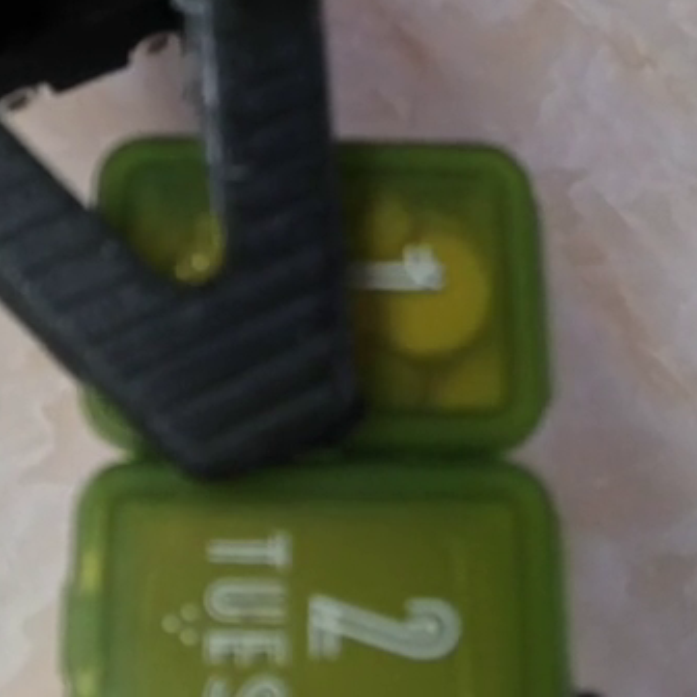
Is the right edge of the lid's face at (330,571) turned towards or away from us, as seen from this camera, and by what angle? 5° away from us.
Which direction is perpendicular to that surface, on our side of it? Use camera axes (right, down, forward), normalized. x=0.10, y=-0.25, z=-0.96
